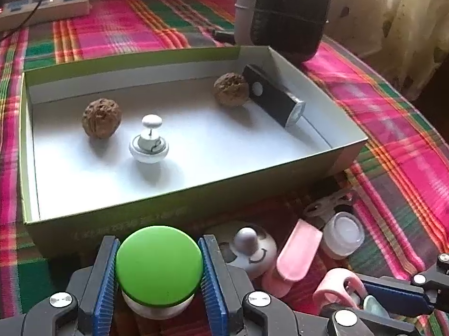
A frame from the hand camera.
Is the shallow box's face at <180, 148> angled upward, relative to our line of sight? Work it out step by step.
Normal (right, down, forward): [0.25, -0.65, -0.72]
Result: yes

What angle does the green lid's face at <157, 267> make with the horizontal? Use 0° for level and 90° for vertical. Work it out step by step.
Normal (right, down, forward): [0.18, -0.63, -0.76]
Up: [0.24, -0.66, -0.72]
Result: 4 degrees

